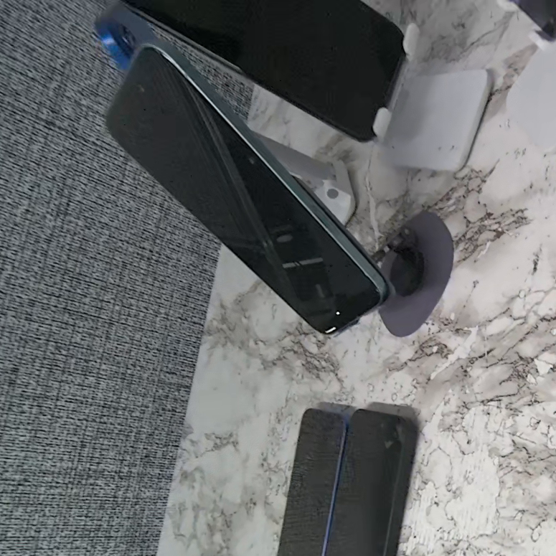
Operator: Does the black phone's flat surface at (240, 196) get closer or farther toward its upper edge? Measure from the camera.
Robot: Closer.
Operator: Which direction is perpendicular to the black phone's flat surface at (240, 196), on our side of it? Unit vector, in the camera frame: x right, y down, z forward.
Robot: x=-0.52, y=0.57, z=-0.64
